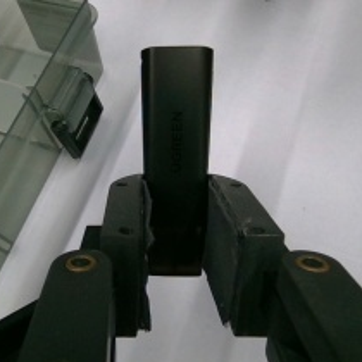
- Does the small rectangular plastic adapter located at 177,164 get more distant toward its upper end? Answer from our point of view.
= No
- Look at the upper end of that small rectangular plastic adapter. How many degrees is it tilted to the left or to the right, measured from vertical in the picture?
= 1° to the left
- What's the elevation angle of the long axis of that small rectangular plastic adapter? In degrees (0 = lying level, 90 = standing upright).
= 35°
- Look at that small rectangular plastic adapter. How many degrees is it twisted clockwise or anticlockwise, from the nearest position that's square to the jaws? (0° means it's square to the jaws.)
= 2° anticlockwise
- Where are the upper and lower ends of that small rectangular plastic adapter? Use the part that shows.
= 175,46 and 178,275
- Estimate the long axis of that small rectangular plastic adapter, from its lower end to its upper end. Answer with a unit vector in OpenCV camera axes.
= [-0.01, -0.98, -0.18]
